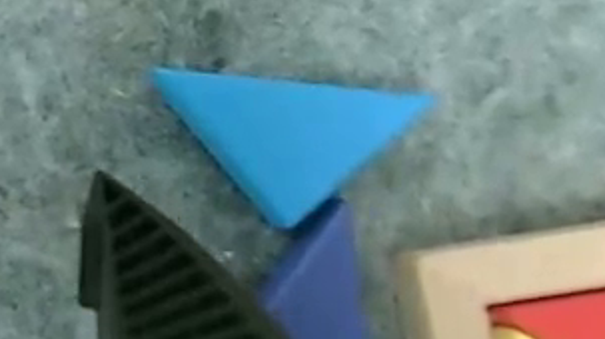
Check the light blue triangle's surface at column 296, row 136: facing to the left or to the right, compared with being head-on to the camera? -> right
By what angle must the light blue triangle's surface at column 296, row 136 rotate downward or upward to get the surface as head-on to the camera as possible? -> turn it down by 6°
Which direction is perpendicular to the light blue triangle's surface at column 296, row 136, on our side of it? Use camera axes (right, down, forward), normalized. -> x=0.35, y=-0.07, z=-0.93
